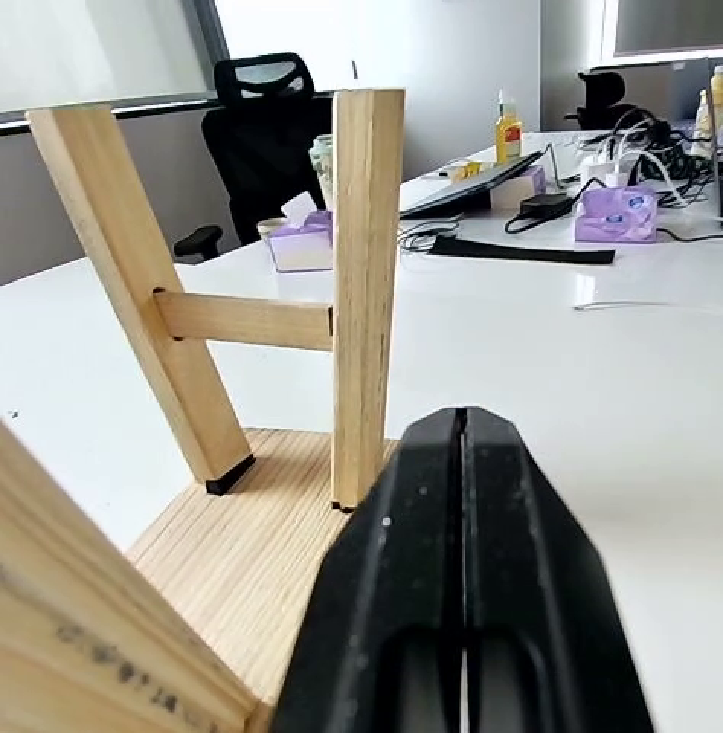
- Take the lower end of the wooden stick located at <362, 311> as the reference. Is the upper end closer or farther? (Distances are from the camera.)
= Closer.
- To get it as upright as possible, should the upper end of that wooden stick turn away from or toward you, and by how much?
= Turn it 2 degrees toward me.
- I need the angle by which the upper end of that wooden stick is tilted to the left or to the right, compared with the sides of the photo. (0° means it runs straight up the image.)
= 2 degrees right.
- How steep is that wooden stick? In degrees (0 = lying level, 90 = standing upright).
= 76 degrees.
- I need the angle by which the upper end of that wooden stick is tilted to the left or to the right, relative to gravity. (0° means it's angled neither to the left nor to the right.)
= 14 degrees right.
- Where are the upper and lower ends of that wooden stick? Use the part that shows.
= <370, 84> and <354, 507>
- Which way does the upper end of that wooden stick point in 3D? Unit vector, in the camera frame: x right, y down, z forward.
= x=0.04, y=-0.89, z=-0.45
